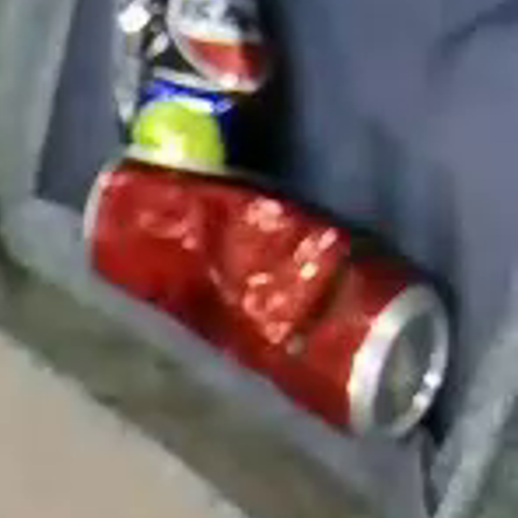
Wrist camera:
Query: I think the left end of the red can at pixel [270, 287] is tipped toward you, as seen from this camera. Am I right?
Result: No
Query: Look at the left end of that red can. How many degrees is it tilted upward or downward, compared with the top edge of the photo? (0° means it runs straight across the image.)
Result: Up by 28 degrees
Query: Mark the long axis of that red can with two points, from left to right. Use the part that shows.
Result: [92, 199] and [441, 384]
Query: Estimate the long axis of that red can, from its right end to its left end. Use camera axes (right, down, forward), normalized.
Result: [-0.79, -0.35, 0.50]
